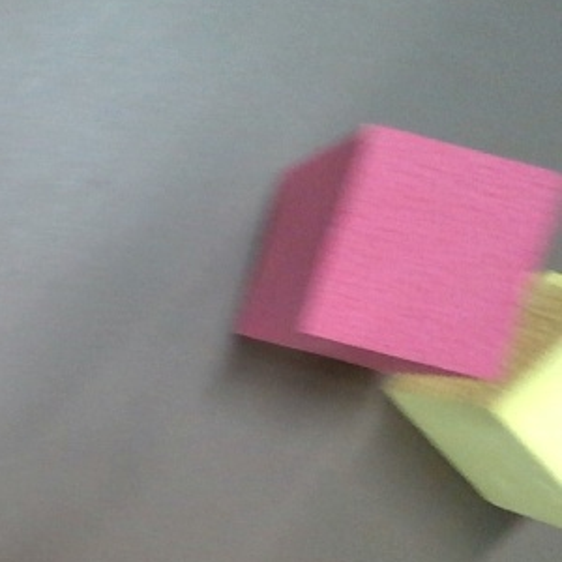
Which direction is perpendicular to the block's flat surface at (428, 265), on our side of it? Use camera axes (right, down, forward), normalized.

(0.36, -0.05, -0.93)

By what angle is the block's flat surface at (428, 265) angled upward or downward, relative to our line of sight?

upward by 4°

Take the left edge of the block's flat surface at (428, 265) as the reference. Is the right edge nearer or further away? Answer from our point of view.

further away

